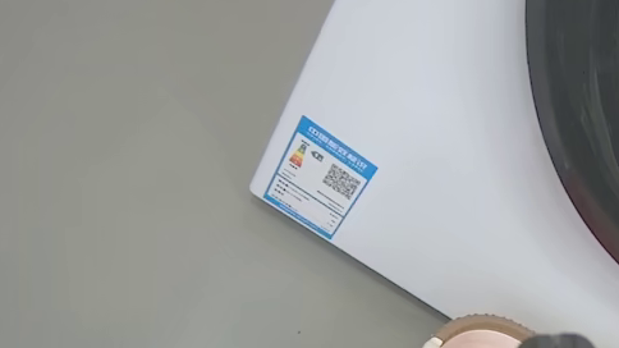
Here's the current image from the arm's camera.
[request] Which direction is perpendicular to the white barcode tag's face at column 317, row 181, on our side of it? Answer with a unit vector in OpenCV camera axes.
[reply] (-0.50, 0.55, -0.67)
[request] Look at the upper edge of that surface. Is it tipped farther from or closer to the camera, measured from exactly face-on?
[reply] Closer.
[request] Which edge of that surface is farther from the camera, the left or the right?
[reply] Left.
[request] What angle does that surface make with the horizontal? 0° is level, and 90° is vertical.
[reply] 88 degrees.
